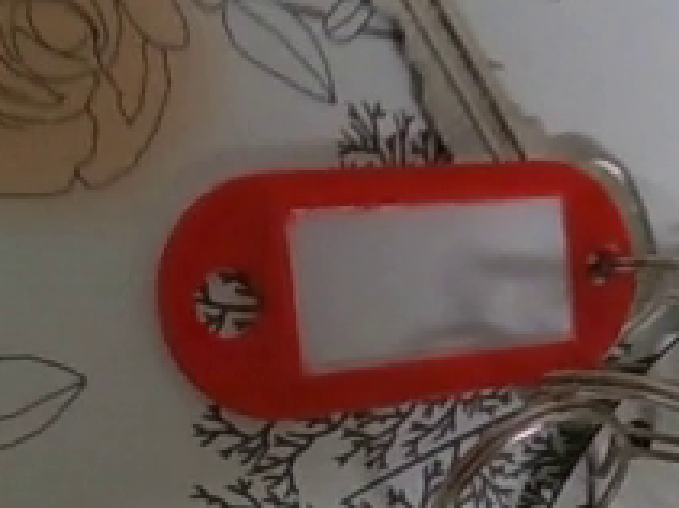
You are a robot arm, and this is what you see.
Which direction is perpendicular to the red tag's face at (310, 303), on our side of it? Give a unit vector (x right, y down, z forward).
x=0.32, y=-0.02, z=-0.95
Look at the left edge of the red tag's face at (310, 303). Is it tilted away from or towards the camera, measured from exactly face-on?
Towards
